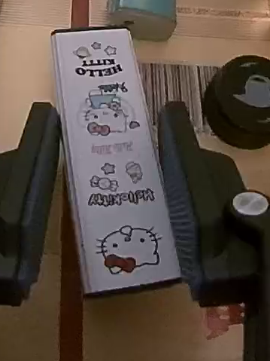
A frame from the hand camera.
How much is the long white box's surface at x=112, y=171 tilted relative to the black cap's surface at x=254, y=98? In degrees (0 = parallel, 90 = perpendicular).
4°
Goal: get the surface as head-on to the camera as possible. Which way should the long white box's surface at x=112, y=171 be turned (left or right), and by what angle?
turn it left by 5°
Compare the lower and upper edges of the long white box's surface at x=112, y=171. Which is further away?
upper
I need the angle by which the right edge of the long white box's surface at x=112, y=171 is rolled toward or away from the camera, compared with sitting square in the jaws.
away by 4°
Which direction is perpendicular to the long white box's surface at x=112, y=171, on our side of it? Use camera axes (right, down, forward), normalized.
x=0.13, y=-0.24, z=-0.96
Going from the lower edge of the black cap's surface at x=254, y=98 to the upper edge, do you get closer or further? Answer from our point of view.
further
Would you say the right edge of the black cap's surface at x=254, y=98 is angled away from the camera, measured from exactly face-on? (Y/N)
Y
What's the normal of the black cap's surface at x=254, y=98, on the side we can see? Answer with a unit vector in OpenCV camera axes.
x=0.19, y=-0.19, z=-0.96
